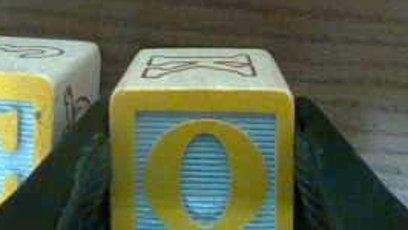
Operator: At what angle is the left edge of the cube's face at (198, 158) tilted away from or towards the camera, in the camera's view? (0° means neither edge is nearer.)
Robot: 0 deg
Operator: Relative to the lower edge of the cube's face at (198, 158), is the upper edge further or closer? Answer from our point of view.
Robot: closer
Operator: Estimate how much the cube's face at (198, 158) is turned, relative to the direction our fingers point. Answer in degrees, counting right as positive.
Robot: 0
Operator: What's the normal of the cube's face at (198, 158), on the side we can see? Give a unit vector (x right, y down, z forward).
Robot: [0.02, 0.28, -0.96]
